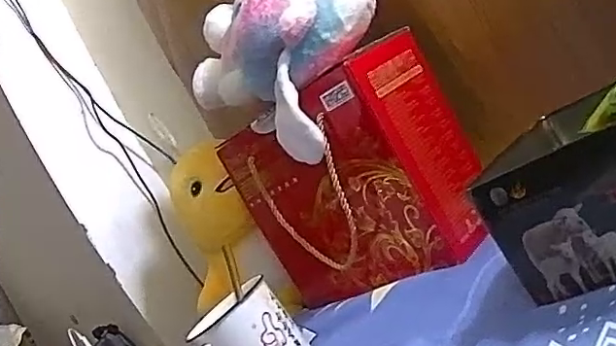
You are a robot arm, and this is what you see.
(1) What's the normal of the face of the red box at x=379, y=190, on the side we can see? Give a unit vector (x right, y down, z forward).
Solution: x=-0.58, y=0.41, z=-0.71
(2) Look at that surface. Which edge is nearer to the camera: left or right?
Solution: The right edge
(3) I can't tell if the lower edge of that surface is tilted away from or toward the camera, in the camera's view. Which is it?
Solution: Away from the camera
